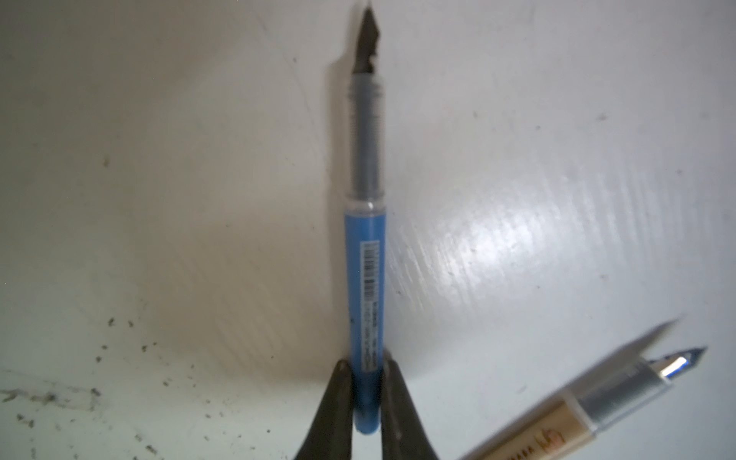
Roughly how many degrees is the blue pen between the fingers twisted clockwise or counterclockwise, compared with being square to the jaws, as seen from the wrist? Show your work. Ends: upper 365,7; lower 367,434
Axis, lower to upper (right, down, forward): (0.00, -0.97, -0.24)
Fingers: (-0.01, -0.45, 0.89)
Result: 0°
